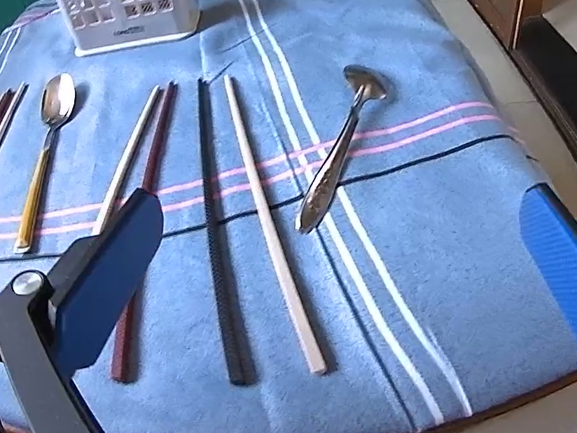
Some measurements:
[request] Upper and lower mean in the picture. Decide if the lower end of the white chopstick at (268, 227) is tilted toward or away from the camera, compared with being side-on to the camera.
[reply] toward the camera
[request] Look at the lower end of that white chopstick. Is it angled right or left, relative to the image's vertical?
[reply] right
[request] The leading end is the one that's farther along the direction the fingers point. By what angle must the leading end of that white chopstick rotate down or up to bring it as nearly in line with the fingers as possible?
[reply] turn it down by 19 degrees
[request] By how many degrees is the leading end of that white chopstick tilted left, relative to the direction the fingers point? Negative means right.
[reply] 21
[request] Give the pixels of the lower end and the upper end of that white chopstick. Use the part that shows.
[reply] (320, 374) and (226, 75)
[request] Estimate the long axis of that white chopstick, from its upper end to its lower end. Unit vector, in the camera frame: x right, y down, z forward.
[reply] [0.26, 0.76, -0.59]
